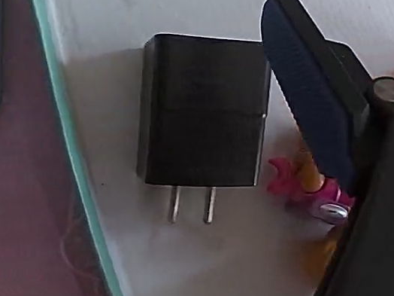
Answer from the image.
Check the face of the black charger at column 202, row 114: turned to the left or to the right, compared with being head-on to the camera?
right
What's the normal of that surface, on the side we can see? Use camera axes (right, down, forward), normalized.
x=0.24, y=0.14, z=-0.96
